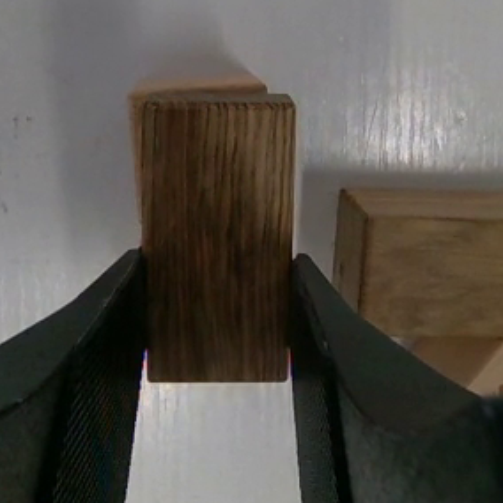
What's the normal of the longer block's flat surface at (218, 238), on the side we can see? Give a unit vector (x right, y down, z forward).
[0.06, 0.34, -0.94]
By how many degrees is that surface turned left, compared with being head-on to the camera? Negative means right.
-1
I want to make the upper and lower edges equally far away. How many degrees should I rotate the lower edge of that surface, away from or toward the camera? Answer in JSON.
{"turn": "toward", "degrees": 19}
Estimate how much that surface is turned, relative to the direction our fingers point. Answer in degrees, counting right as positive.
4
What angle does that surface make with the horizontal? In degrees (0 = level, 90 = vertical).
2°.
